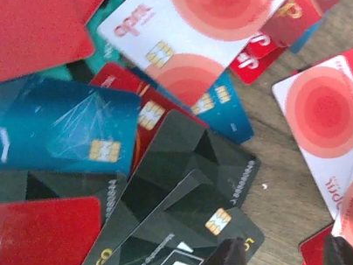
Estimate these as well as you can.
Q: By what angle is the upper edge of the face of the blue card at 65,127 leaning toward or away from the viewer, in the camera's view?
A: 7° away
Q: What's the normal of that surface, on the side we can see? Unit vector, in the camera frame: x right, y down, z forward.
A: x=0.11, y=-0.10, z=-0.99
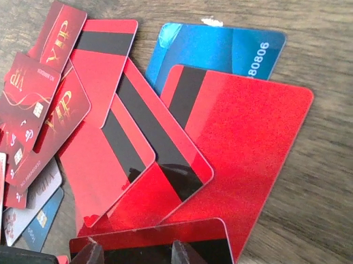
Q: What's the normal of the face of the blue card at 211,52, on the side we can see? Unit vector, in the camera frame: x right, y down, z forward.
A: x=-0.54, y=-0.20, z=-0.82
